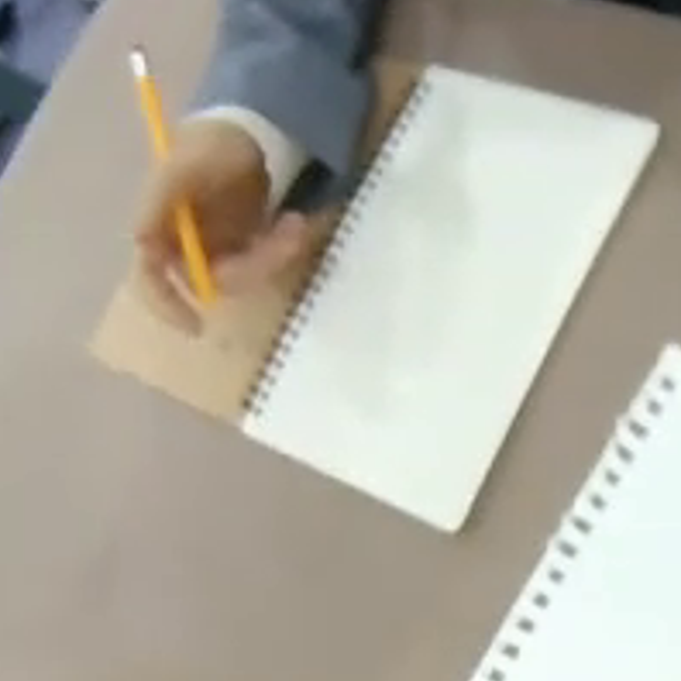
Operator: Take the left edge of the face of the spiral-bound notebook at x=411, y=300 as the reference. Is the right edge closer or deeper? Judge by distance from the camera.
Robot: Closer.
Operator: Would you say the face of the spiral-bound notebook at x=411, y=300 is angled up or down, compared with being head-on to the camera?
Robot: Up.
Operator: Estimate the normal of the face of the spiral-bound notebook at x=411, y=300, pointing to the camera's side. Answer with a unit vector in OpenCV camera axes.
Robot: [-0.56, -0.33, -0.76]
